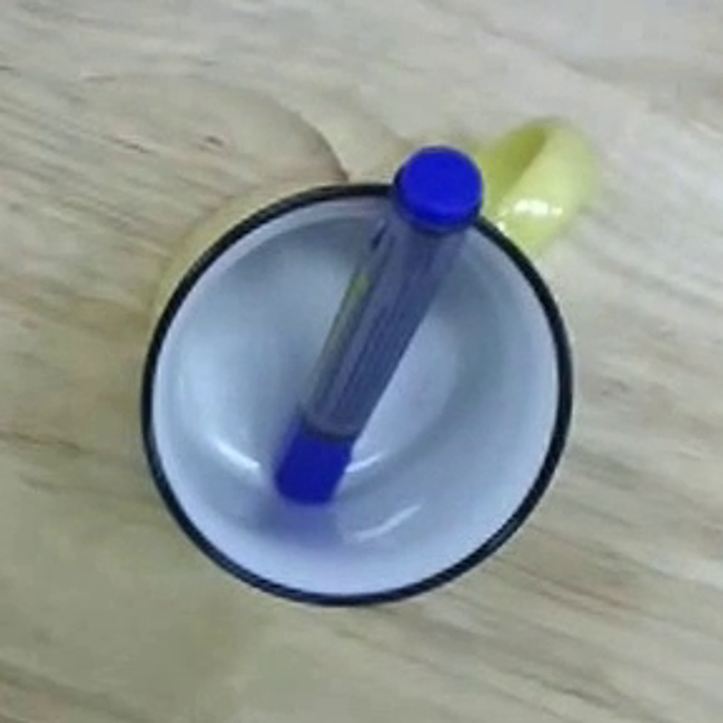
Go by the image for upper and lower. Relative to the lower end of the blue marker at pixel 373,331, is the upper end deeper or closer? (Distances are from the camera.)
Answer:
closer
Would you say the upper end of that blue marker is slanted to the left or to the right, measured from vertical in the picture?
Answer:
to the right
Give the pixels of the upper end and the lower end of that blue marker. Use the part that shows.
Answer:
460,151 and 290,502
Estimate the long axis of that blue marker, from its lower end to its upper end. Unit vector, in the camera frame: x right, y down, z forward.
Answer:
[0.25, -0.53, -0.81]
